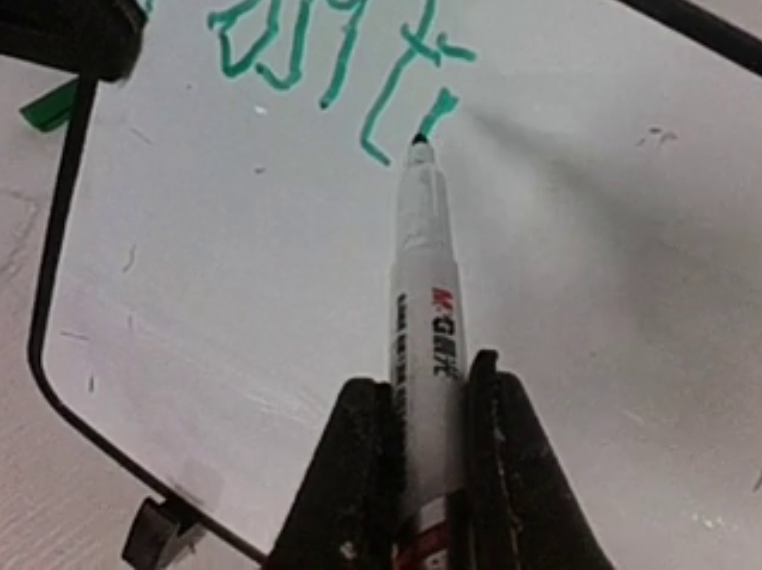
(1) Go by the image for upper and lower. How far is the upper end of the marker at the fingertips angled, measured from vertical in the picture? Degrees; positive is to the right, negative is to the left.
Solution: -2
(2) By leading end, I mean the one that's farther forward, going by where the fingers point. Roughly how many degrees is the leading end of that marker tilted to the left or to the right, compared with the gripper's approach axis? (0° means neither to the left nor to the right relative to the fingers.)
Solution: Left by 1°.
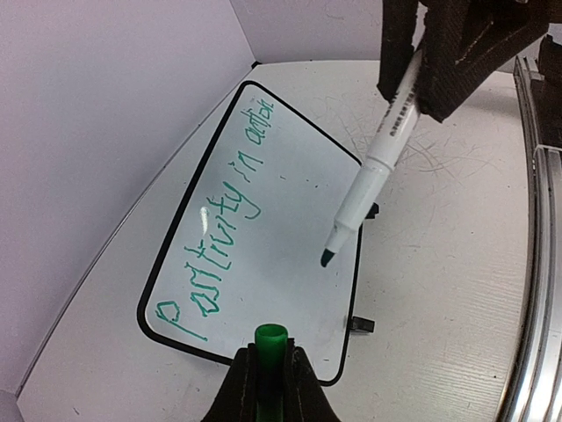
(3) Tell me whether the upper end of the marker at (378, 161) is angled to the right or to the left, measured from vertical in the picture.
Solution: Right.
